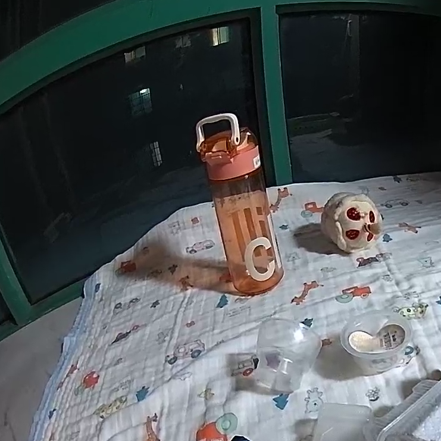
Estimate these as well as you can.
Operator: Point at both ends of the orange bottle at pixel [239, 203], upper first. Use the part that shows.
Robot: [221, 112] and [263, 293]
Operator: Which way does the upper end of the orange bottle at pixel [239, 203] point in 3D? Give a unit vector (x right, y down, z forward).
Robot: (-0.28, -0.91, -0.31)
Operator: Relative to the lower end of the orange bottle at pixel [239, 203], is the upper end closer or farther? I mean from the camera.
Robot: Closer
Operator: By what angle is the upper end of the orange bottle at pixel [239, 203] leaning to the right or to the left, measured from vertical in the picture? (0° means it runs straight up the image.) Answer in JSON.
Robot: {"direction": "left", "degrees": 13}
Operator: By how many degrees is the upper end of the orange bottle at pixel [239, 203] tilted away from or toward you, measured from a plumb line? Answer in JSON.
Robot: {"direction": "away", "degrees": 1}
